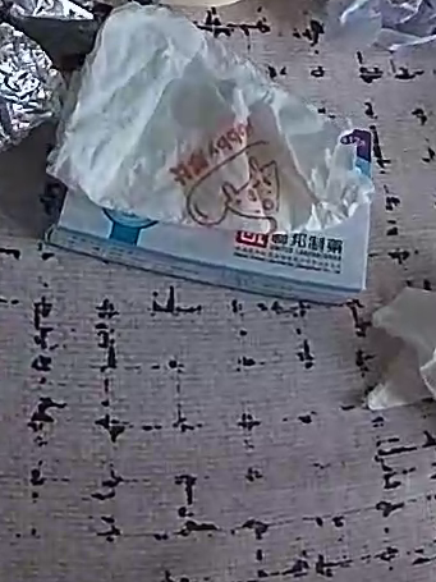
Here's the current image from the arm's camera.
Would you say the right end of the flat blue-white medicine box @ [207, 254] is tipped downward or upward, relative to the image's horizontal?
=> down
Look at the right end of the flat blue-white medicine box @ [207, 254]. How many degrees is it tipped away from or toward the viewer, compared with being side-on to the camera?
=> 13 deg away
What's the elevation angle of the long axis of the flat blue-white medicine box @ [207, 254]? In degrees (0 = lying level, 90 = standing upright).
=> 1 deg
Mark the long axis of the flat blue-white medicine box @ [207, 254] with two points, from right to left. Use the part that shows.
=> [367, 274] and [49, 221]
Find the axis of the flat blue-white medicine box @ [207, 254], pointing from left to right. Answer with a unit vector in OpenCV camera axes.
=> [0.96, 0.17, 0.24]
